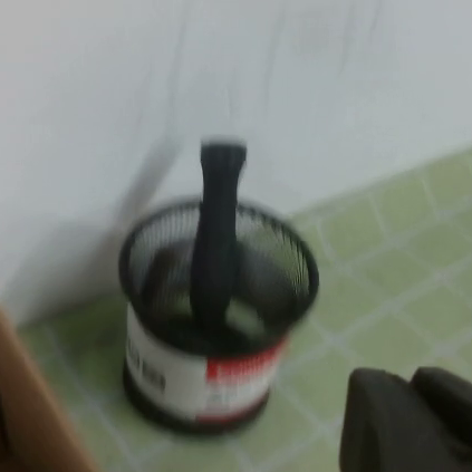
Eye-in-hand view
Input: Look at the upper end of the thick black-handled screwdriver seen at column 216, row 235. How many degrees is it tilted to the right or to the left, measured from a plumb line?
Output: 4° left
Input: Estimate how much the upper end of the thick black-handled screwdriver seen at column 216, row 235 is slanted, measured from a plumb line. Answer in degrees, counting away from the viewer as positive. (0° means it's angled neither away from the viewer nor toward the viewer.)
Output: 34
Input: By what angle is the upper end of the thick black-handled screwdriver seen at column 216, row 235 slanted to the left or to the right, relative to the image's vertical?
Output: 5° right
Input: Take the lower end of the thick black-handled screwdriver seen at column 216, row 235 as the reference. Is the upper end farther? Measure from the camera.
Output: no
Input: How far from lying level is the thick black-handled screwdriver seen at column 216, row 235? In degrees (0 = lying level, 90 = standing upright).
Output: 56°
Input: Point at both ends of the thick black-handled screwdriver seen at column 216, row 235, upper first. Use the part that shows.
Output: column 224, row 141 and column 208, row 326
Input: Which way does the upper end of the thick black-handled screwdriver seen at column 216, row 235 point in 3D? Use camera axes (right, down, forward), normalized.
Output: x=0.09, y=-0.97, z=-0.21
